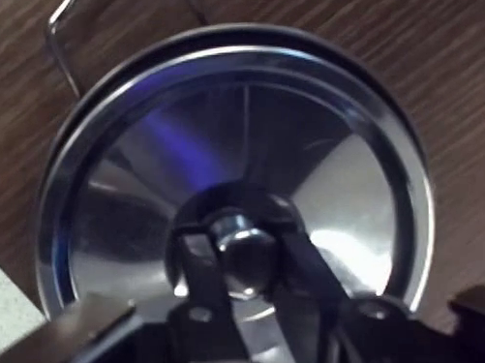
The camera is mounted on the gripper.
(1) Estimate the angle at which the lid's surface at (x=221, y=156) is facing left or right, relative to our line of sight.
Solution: 8 degrees right
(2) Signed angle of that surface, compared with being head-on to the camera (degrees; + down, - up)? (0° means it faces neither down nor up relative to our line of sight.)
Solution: 16
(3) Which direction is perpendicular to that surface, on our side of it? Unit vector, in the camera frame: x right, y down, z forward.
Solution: (0.16, 0.31, -0.94)
